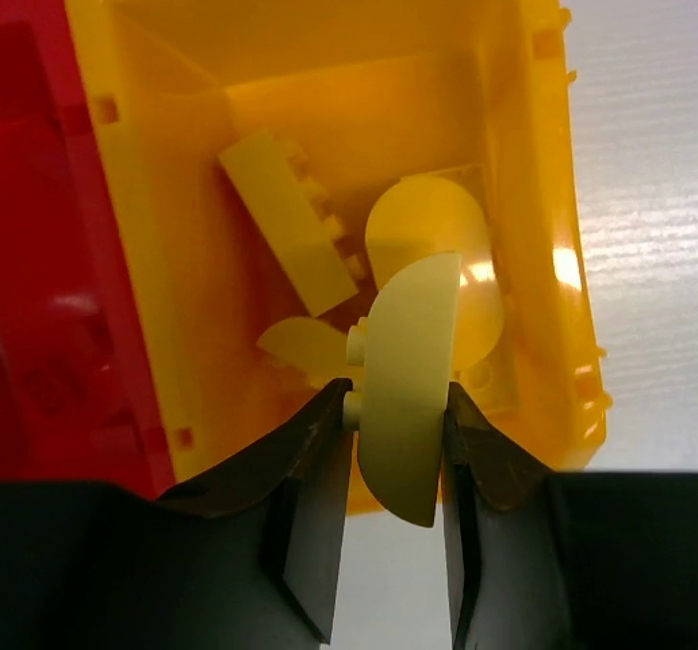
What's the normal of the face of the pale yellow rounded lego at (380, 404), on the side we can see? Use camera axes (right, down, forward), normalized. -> (-0.21, 0.04, -0.98)
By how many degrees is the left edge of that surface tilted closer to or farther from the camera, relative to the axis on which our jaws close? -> 4 deg farther.
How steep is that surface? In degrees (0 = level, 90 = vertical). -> 9 deg.
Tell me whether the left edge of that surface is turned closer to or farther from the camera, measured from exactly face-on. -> Farther.
